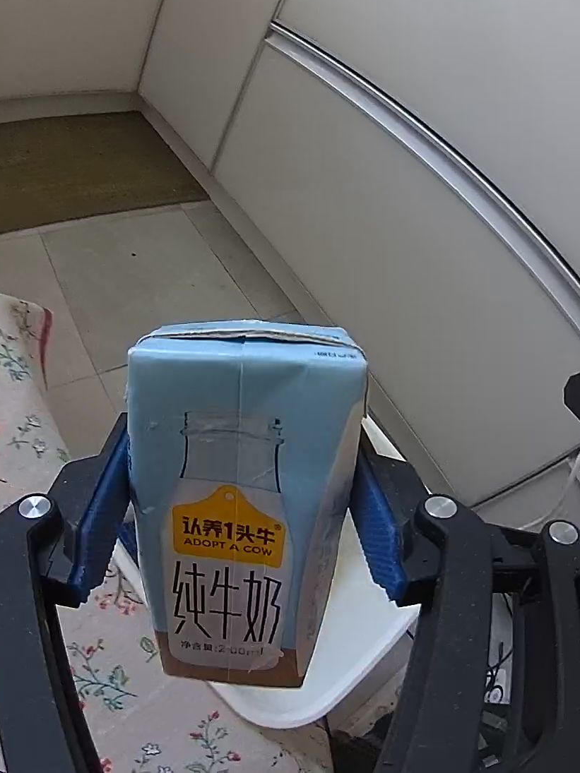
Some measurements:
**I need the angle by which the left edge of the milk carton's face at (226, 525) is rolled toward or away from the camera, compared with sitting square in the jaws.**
Away from the camera by 6 degrees.

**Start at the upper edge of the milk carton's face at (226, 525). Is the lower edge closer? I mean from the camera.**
Nope.

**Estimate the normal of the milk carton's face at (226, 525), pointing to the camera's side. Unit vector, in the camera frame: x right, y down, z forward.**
(0.01, 0.24, -0.97)

